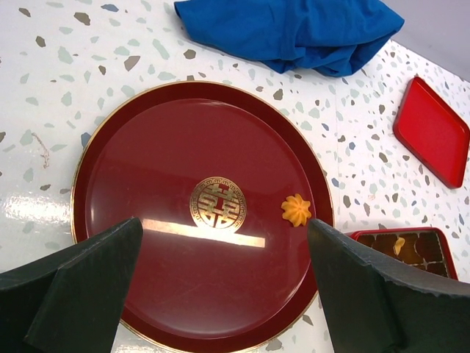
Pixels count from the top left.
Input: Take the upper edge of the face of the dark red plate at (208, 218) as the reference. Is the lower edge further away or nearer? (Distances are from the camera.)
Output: Nearer.
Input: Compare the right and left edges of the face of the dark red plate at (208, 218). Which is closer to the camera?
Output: Left.
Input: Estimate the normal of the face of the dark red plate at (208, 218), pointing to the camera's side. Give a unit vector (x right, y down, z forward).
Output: x=0.40, y=-0.29, z=-0.87
